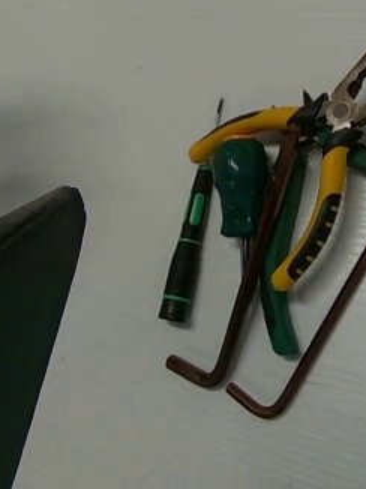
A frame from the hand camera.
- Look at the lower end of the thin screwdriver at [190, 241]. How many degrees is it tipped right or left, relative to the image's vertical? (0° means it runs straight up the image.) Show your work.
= Ends: lower [171, 323]; upper [207, 162]
Result: 13 deg left.
